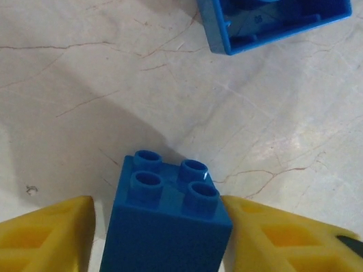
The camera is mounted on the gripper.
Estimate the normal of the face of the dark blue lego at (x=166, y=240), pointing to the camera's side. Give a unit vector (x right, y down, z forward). x=0.11, y=0.33, z=-0.94
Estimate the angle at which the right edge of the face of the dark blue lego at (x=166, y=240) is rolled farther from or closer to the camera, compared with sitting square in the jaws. Farther by 1 degree.
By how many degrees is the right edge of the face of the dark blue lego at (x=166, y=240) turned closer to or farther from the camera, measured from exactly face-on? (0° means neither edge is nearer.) Farther by 4 degrees.
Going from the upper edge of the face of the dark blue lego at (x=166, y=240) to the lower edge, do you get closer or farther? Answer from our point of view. Farther.
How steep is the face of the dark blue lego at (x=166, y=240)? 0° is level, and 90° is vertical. 1 degree.
